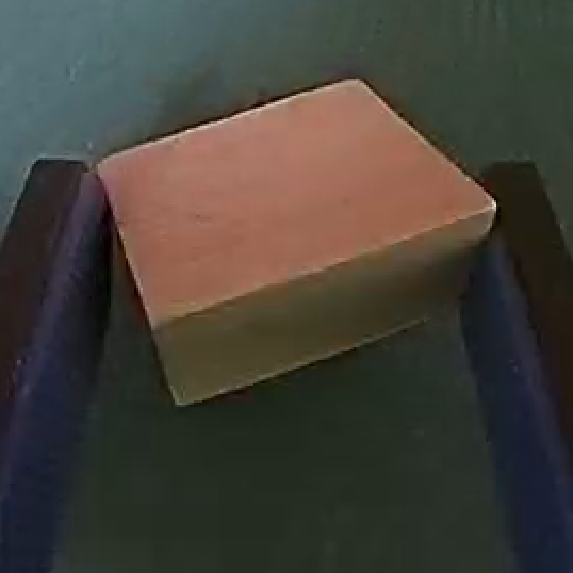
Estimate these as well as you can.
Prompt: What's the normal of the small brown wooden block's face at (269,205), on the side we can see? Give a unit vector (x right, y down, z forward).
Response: x=-0.13, y=-0.74, z=-0.66

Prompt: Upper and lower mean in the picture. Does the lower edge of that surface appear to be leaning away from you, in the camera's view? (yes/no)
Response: No.

